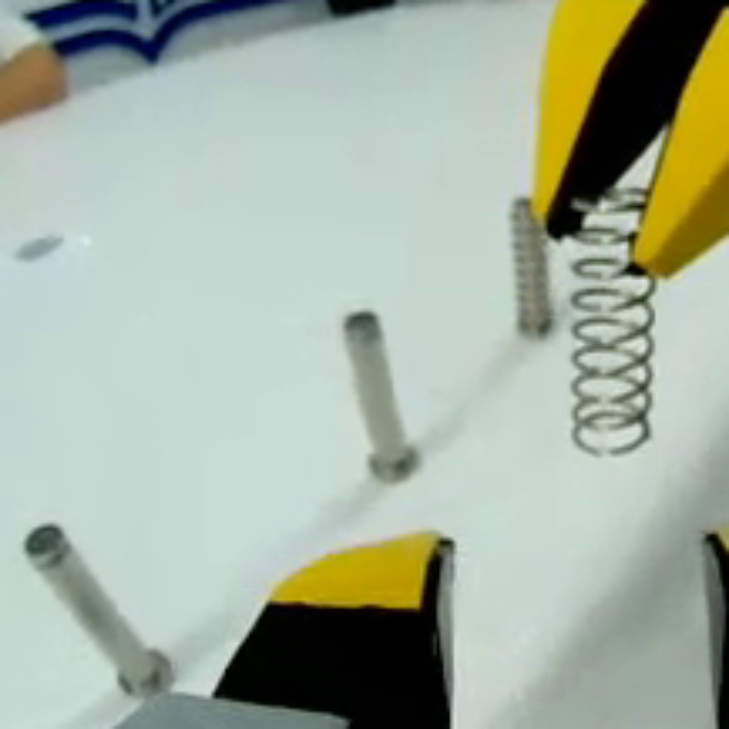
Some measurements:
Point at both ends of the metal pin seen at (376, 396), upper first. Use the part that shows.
(358, 312) and (396, 479)
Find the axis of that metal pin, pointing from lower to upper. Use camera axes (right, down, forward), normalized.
(-0.17, -0.81, -0.57)
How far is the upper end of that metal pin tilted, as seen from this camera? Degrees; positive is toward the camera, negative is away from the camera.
38
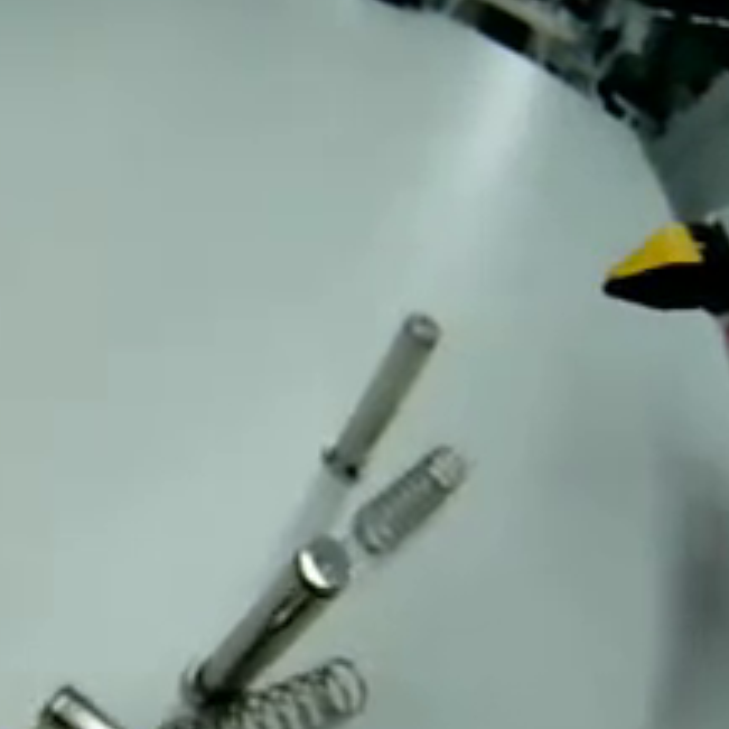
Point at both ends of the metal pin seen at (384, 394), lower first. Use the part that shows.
(338, 471) and (427, 315)
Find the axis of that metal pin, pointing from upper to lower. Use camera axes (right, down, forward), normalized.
(-0.42, 0.73, 0.53)
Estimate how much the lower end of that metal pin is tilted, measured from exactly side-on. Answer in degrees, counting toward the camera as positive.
-34
